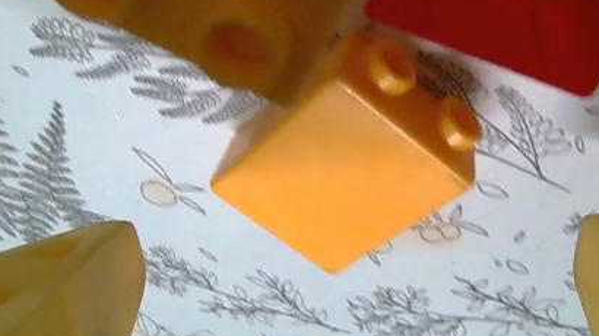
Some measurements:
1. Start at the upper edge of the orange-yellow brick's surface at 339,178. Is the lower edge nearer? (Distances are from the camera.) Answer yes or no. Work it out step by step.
Normal (right, down, forward): [-0.24, 0.67, -0.70]
Result: no
